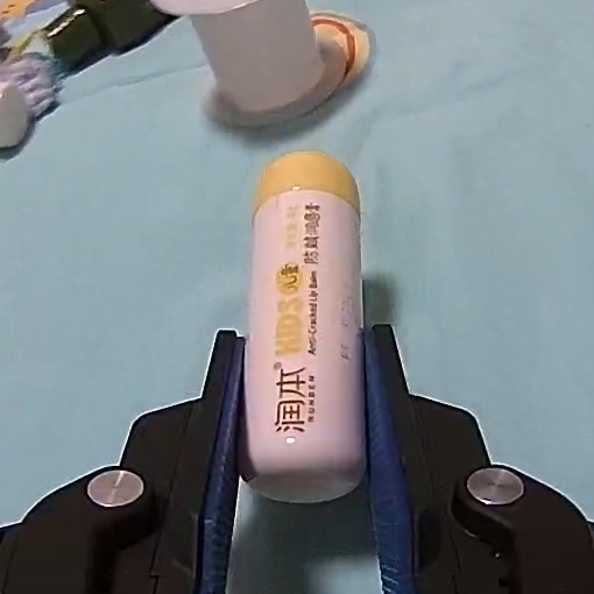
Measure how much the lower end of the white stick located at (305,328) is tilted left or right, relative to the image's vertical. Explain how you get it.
Ends: lower (302,503); upper (308,151)
Result: left by 1 degree
